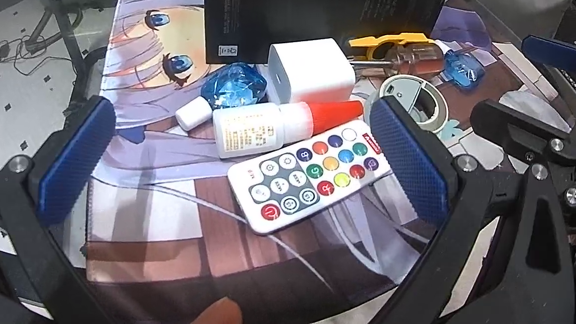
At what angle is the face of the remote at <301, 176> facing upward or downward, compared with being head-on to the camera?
upward by 26 deg
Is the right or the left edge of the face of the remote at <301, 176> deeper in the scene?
the right edge
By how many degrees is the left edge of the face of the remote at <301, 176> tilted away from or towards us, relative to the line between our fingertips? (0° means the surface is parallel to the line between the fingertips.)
towards us by 3 deg
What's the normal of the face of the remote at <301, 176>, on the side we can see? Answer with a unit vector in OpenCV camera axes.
[0.16, -0.47, -0.87]
